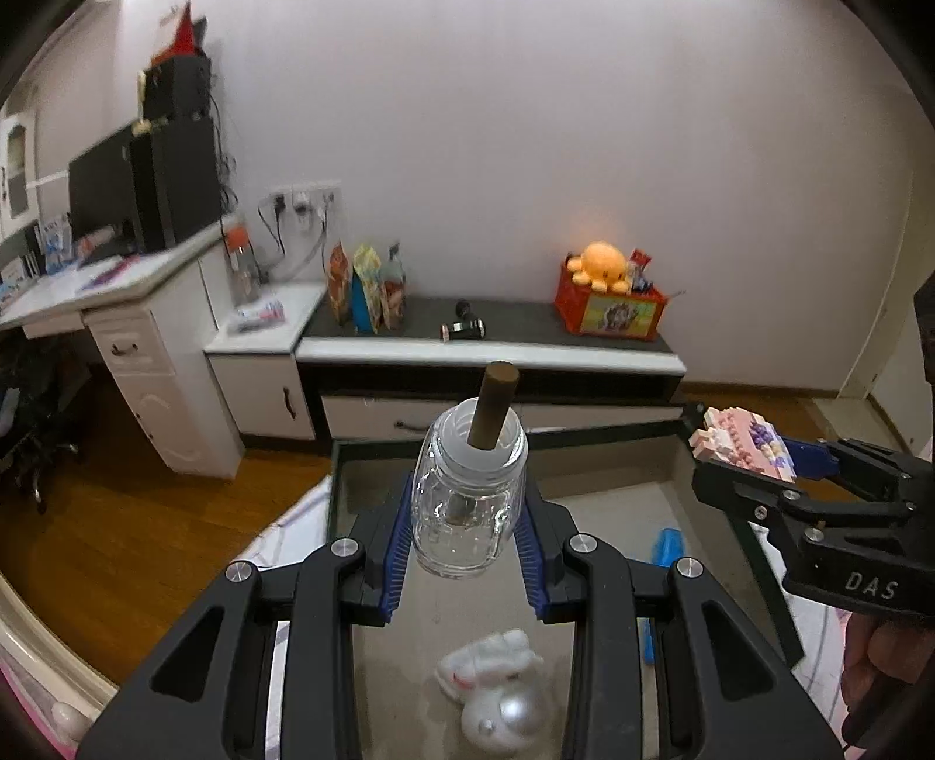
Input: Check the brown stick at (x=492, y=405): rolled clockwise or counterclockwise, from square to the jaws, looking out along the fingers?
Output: CW.
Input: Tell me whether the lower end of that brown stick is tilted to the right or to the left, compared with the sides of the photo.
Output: Left.
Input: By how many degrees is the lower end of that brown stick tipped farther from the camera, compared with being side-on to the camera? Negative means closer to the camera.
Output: 31
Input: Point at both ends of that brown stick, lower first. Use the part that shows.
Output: (x=479, y=449) and (x=506, y=362)
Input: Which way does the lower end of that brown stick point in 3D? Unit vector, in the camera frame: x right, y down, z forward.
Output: x=-0.22, y=0.86, z=0.47
